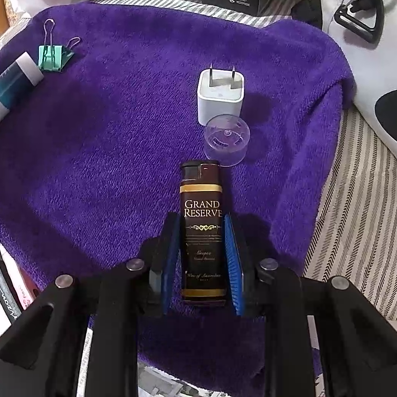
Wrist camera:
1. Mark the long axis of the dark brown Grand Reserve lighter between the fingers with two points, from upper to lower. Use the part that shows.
[199, 160] and [205, 306]
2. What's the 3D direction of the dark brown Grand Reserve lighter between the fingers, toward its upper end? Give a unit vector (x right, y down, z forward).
[-0.03, -0.96, 0.28]
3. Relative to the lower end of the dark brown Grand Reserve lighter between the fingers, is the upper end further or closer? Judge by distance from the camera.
Further
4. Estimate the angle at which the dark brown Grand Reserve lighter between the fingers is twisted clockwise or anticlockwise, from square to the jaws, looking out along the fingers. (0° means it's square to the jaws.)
3 degrees anticlockwise
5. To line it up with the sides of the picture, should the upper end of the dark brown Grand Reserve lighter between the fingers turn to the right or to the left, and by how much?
Turn it 2 degrees right
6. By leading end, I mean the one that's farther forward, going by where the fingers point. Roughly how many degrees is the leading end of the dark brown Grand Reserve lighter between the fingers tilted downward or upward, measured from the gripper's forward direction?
50 degrees up
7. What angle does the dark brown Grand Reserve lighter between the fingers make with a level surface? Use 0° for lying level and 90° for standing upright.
0 degrees
